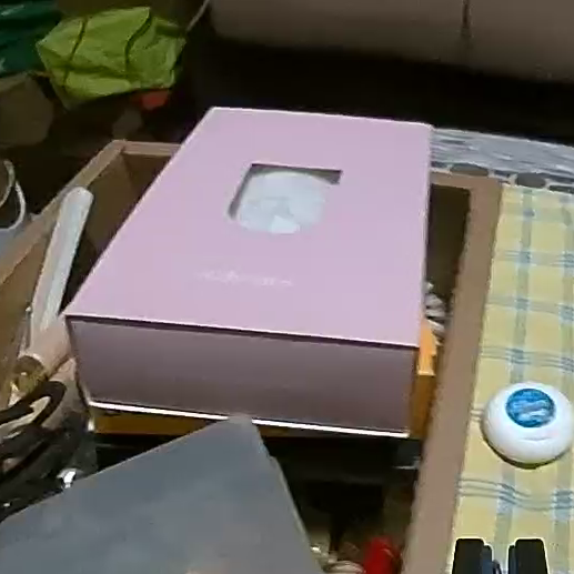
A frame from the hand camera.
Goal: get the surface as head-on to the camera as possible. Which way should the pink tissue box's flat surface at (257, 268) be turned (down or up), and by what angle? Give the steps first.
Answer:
Normal (right, down, forward): [-0.01, -0.81, -0.59]
Result: turn it down by 55°
